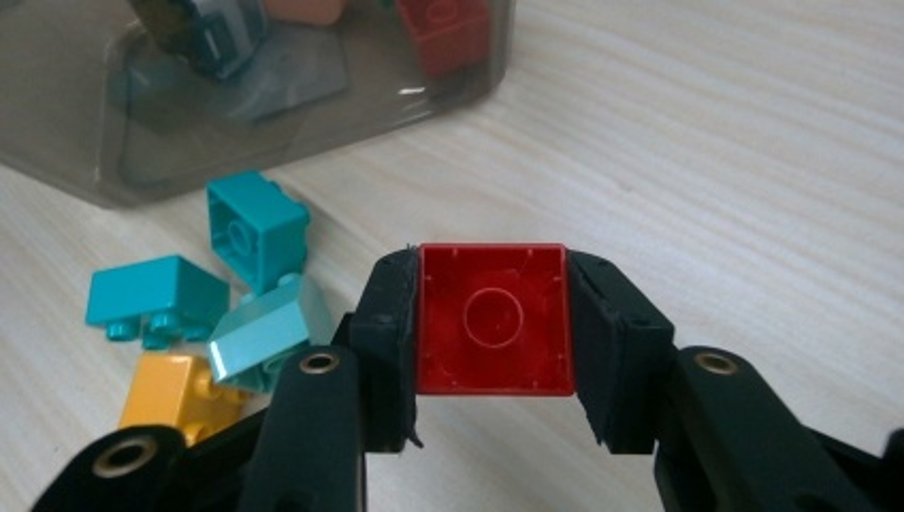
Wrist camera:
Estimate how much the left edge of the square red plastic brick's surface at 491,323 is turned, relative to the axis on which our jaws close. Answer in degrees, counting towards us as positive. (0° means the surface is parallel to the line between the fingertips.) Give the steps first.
Normal (right, down, forward): (-0.06, -0.32, -0.94)
Line between the fingertips: (1.00, 0.01, 0.01)
Result: -4
